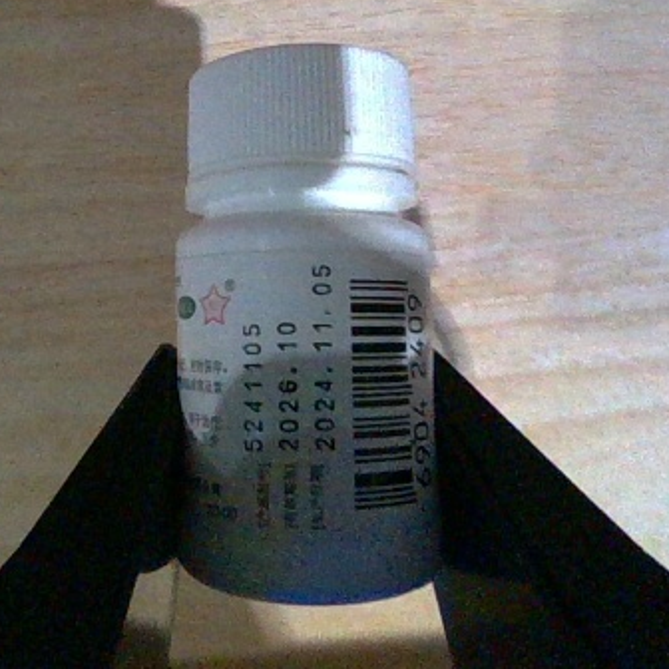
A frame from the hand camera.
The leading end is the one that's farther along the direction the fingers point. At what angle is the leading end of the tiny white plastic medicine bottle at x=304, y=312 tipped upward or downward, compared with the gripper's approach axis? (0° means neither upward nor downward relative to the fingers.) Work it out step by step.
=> Ends: upper x=298, y=45; lower x=310, y=602
Axis, lower to upper (right, down, forward): (-0.02, -1.00, 0.06)
Fingers: (-0.10, -0.64, 0.76)
Result: upward by 47 deg
